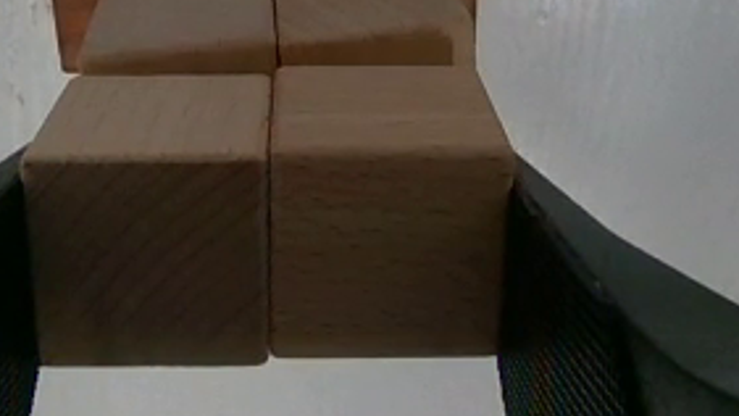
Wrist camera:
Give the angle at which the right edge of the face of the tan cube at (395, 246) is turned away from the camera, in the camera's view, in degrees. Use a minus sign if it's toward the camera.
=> 7
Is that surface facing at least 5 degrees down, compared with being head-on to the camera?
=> Yep
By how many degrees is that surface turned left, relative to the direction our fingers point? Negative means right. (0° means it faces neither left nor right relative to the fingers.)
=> -3
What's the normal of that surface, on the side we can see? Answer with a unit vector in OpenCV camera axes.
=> [0.08, 0.46, -0.88]
